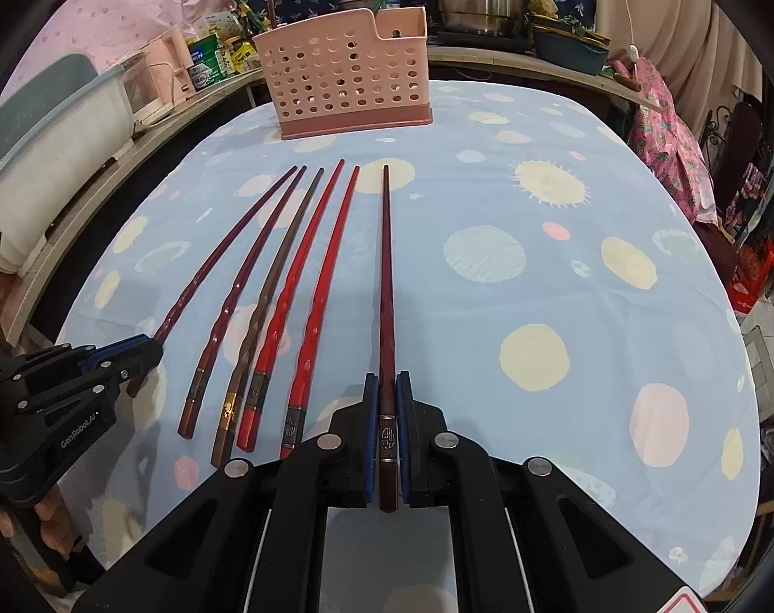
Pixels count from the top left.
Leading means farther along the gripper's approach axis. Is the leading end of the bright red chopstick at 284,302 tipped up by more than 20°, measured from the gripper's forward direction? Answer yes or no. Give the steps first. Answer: Ends: upper 343,159; lower 243,450
Axis, lower to upper (right, down, forward): [0.11, -0.83, 0.55]
Fingers: [0.00, -0.25, 0.97]
Result: Yes.
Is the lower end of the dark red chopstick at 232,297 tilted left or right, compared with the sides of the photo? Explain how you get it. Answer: Ends: lower 183,437; upper 305,166
Result: Left.
